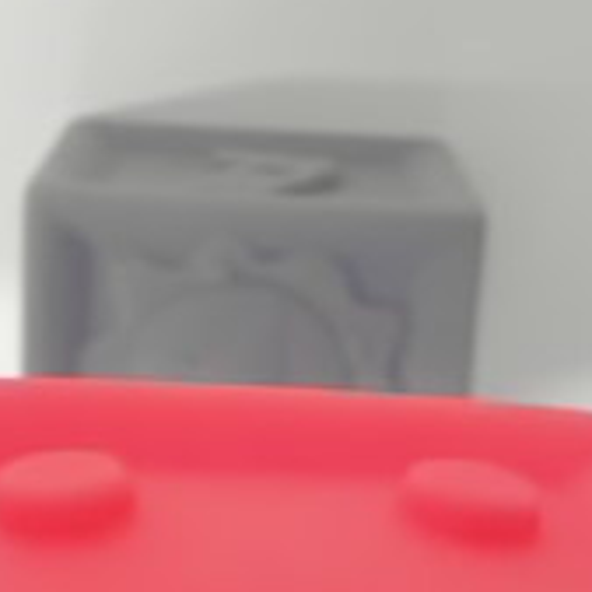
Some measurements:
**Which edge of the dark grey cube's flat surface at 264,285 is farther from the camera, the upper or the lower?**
The lower edge

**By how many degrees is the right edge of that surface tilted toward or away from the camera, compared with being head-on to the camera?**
0°

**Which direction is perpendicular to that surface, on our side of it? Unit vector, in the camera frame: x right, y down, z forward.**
[0.02, 0.17, -0.98]

